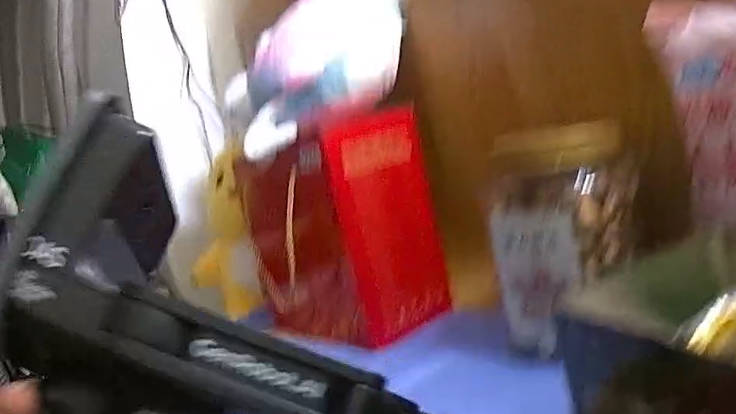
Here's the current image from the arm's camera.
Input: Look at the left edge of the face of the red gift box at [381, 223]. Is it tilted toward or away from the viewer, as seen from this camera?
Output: toward
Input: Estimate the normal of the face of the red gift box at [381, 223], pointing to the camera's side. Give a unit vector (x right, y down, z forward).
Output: [0.56, -0.04, -0.83]
